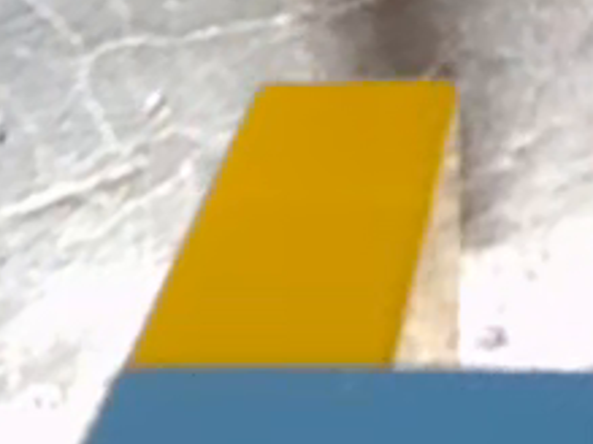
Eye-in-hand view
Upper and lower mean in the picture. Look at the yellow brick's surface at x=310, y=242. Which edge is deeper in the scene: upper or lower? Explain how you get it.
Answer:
Normal (right, down, forward): [-0.05, -0.89, -0.46]
Result: Upper
